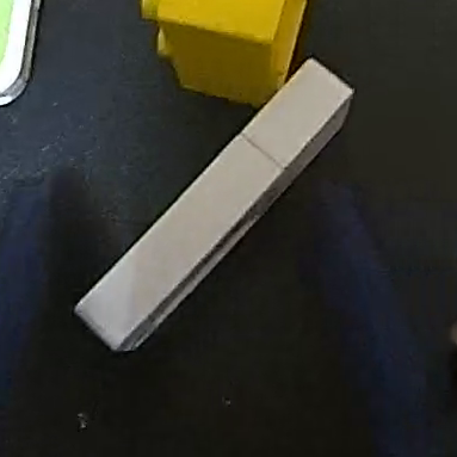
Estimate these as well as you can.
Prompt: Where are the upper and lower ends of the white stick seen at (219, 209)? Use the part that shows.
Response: (337, 75) and (96, 337)

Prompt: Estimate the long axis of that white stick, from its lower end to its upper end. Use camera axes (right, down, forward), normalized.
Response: x=0.67, y=-0.74, z=0.05

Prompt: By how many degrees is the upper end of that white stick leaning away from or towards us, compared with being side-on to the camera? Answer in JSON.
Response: {"direction": "away", "degrees": 4}

